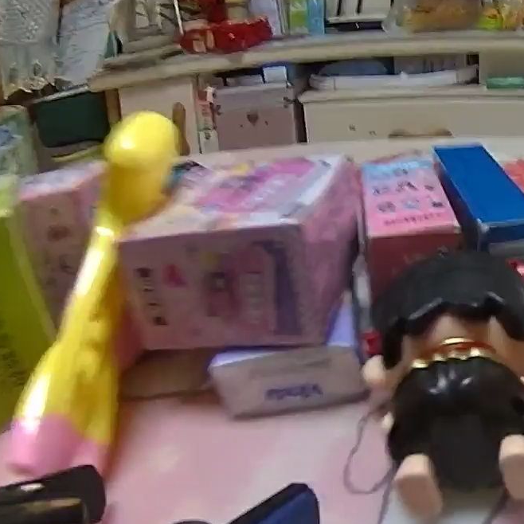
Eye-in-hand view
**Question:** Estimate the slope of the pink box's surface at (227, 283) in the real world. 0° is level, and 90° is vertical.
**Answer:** 87°.

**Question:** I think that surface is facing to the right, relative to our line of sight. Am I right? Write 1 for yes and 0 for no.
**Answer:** 0

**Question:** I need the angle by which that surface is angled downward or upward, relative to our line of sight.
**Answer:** 29° down.

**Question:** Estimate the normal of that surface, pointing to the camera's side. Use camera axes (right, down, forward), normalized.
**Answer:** (-0.26, 0.43, -0.87)

